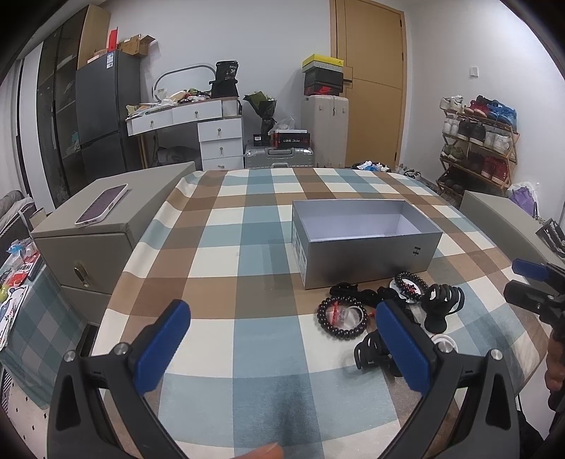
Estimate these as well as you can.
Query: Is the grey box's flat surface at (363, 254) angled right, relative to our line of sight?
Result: Yes.
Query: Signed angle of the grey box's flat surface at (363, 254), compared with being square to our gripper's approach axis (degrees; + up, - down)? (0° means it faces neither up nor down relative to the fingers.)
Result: -18
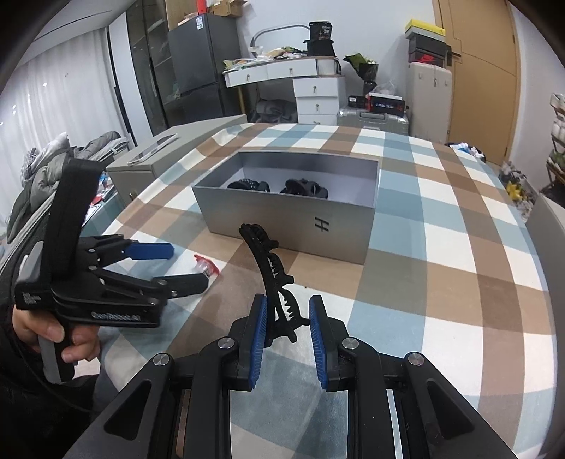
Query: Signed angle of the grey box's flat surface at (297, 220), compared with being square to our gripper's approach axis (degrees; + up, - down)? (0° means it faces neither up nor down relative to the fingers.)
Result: -31
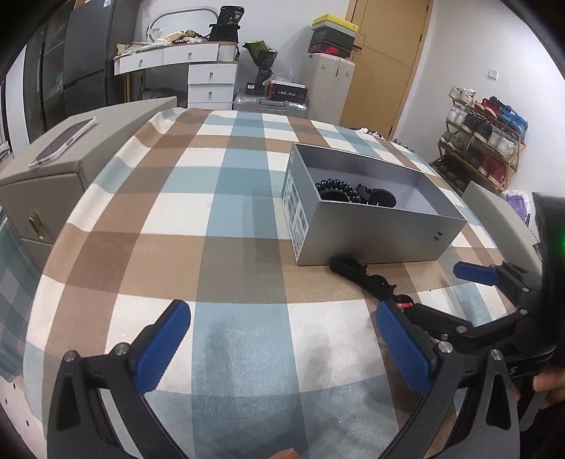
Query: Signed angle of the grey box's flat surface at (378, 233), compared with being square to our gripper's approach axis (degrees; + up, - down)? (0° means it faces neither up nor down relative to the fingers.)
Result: -31
